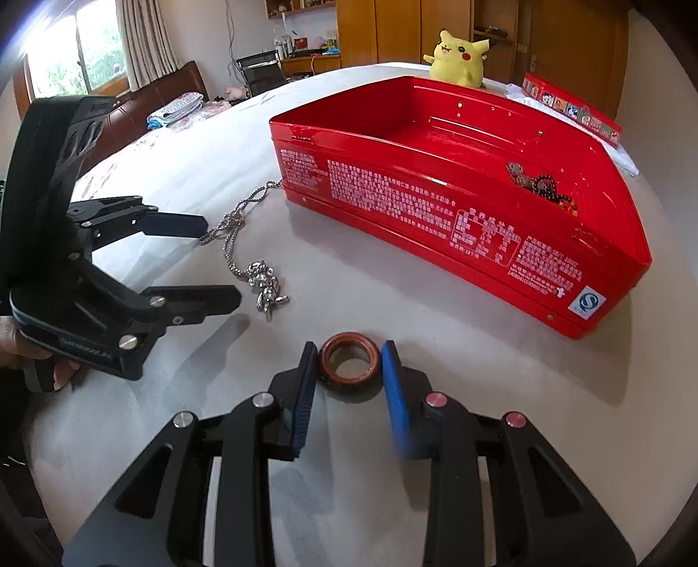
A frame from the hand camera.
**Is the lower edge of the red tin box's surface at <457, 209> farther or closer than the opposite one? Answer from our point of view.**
Farther.

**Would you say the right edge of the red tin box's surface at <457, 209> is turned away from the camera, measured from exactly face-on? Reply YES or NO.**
NO

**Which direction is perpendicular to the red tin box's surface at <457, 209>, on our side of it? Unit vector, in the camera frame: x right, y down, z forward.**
(-0.60, 0.65, -0.47)

